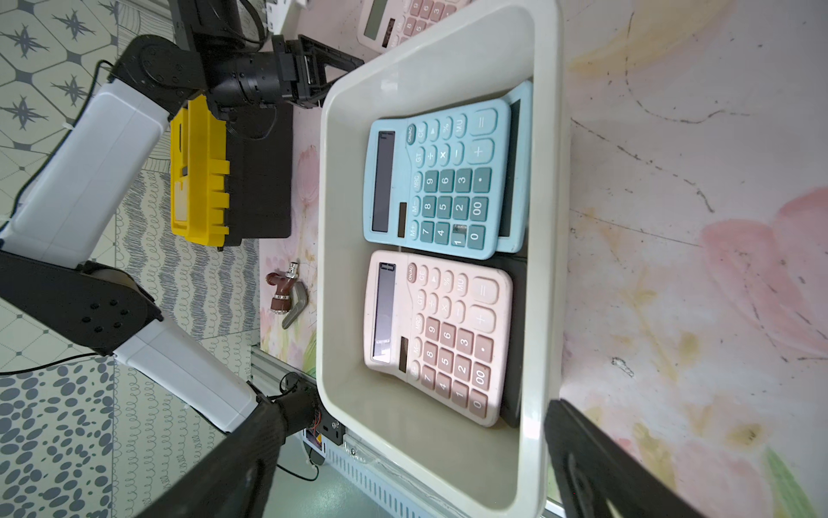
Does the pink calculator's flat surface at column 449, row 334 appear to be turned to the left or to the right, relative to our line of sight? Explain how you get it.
Normal (right, down, forward): x=-0.64, y=0.01, z=-0.77
Result: left
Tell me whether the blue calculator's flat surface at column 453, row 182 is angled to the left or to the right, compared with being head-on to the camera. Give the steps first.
Normal (right, down, forward): x=-0.64, y=0.03, z=-0.77
Result: left
